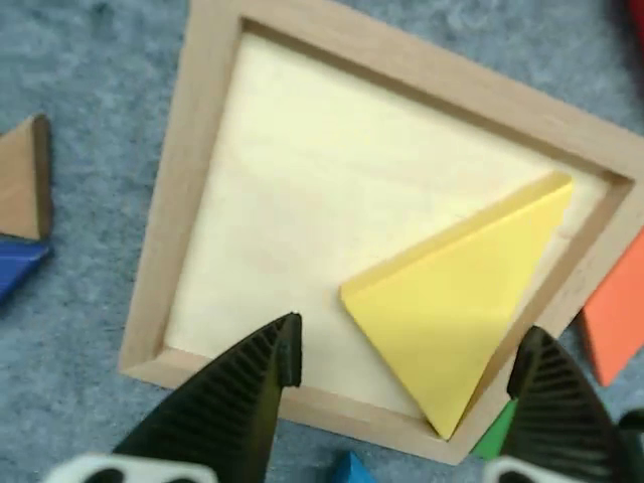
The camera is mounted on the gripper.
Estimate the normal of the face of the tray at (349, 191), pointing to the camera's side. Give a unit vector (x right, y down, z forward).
x=-0.03, y=0.45, z=-0.89

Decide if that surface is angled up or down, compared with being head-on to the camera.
down

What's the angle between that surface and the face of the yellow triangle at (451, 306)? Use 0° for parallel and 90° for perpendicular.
2°

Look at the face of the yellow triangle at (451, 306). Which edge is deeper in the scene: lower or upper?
lower

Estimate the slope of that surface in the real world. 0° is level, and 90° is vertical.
4°

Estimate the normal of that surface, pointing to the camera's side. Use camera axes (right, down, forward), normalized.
x=0.01, y=0.46, z=-0.89

